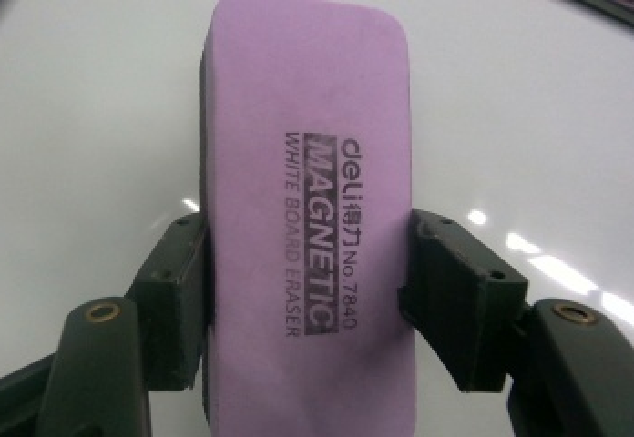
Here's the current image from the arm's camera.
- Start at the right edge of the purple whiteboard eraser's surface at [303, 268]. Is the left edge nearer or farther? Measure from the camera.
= Nearer
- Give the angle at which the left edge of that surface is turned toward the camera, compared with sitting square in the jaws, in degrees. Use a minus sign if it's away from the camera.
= 12
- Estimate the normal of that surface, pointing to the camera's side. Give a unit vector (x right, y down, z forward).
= [0.32, 0.01, -0.95]
